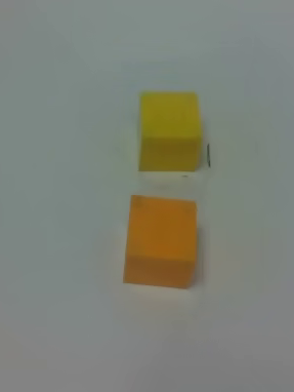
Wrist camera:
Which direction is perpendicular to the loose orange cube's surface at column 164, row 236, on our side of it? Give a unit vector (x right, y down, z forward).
x=0.06, y=-0.44, z=-0.90

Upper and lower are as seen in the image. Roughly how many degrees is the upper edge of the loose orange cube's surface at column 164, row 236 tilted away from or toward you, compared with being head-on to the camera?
22° away.

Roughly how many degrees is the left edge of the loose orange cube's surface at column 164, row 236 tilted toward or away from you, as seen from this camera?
5° toward.

